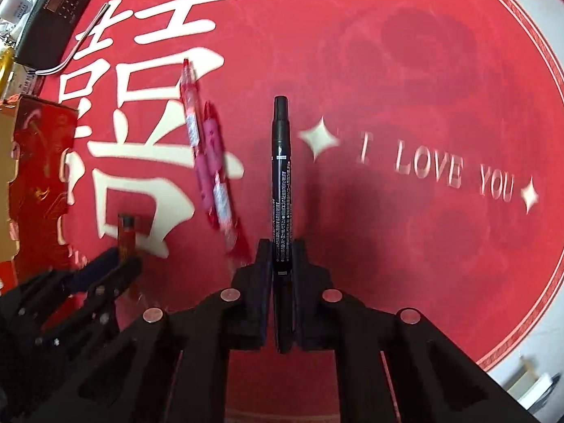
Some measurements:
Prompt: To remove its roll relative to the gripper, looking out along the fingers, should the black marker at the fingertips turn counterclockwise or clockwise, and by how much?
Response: Turn it 1° clockwise.

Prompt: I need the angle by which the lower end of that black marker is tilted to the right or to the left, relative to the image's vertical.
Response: 1° to the right.

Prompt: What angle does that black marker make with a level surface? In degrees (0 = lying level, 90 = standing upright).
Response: 4°.

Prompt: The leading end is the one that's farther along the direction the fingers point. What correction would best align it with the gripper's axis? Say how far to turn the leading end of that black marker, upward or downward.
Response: Turn it 71° downward.

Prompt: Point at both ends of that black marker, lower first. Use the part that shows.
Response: (285, 353) and (279, 95)

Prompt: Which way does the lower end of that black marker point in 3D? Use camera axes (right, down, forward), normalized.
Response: (0.02, 1.00, 0.05)

